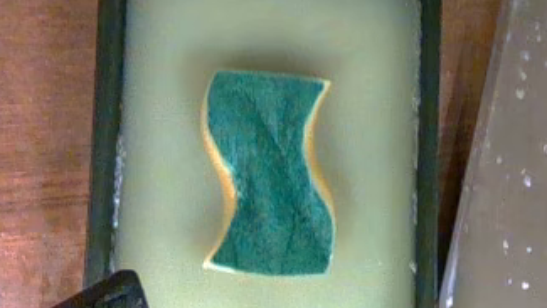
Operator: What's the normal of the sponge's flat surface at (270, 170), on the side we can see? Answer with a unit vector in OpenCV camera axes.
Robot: (0.00, 0.08, -1.00)
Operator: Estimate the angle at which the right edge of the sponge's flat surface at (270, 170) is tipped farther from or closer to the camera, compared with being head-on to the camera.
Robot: 0 degrees
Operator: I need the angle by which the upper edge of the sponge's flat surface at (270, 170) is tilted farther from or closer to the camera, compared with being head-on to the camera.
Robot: 7 degrees closer
